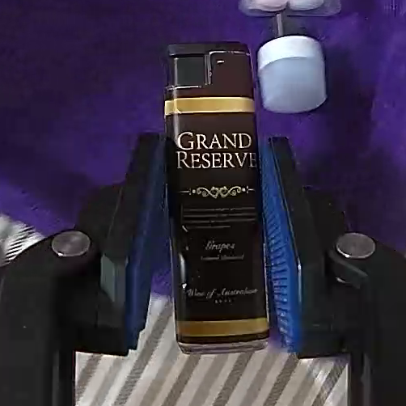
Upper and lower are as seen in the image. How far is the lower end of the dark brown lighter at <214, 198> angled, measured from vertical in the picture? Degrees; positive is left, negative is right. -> -3
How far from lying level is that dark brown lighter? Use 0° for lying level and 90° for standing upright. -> 0°.
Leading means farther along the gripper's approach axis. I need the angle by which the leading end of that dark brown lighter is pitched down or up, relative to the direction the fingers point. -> Up by 48°.
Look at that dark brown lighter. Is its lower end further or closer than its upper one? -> Closer.
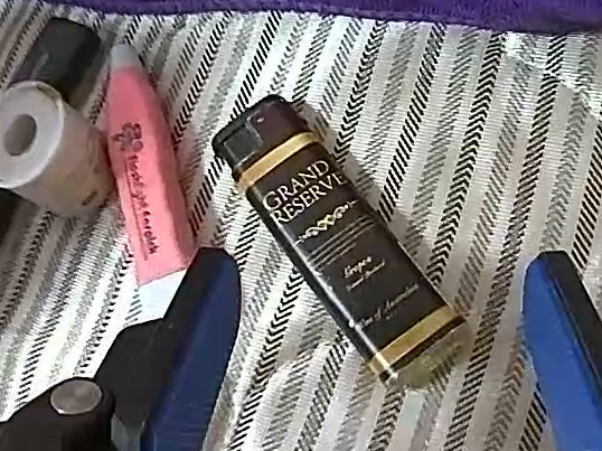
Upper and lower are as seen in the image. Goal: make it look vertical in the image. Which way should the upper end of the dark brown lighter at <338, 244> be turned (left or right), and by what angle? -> Turn it right by 36°.
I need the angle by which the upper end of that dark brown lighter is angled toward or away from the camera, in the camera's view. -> Away by 22°.
